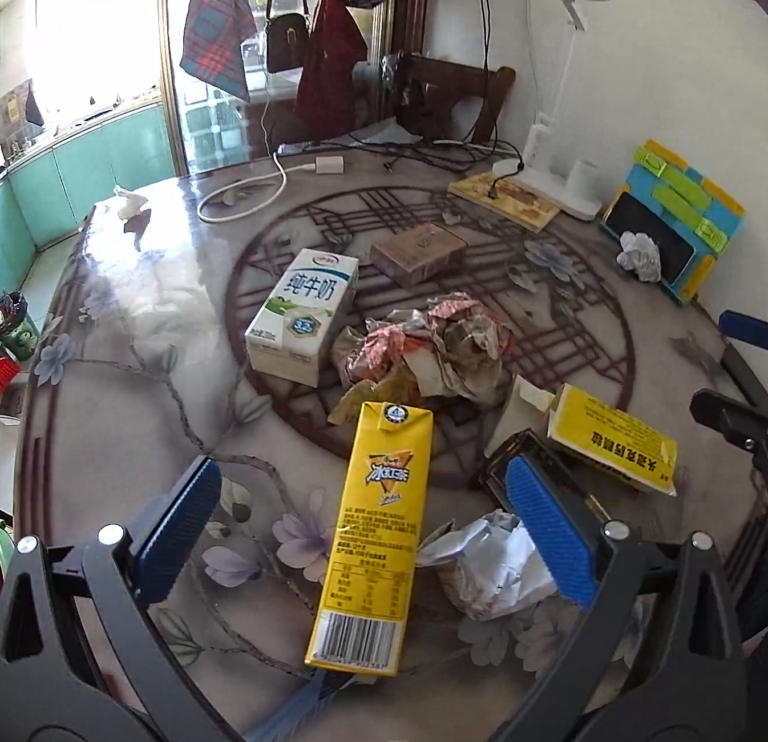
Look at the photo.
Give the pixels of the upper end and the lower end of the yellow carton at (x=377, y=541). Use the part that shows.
(x=398, y=404) and (x=351, y=673)
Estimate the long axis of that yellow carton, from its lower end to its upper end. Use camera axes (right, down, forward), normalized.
(0.14, -0.78, 0.61)
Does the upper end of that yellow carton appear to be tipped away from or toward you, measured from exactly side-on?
away
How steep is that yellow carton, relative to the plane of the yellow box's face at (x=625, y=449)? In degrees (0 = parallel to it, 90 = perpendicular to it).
12°
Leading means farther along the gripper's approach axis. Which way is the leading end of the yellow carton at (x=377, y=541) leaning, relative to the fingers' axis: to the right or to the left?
right
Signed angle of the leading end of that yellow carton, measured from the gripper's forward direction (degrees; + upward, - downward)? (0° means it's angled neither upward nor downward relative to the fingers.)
35
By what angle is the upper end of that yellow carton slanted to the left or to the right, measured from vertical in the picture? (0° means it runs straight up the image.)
right by 10°
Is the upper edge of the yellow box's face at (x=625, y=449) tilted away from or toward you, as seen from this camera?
away
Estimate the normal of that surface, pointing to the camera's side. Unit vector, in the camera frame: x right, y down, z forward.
(-0.04, -0.44, -0.90)
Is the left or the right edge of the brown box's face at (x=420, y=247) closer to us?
left
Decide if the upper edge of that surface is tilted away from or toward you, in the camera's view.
away
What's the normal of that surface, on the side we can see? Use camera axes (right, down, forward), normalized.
(0.08, -0.59, -0.81)
